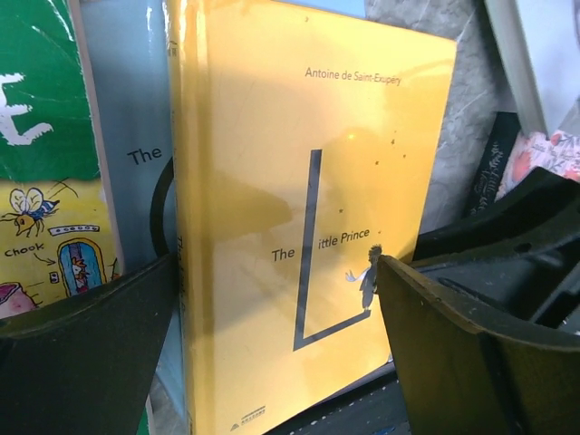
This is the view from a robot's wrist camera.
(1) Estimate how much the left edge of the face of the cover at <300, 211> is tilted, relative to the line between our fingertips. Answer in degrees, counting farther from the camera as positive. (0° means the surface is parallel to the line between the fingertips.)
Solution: -36
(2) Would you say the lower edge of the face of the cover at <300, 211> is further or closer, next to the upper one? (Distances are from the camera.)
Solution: Further.
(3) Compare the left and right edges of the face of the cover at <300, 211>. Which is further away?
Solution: Right.
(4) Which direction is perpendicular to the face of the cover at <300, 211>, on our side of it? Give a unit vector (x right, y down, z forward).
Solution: x=0.57, y=0.32, z=-0.75
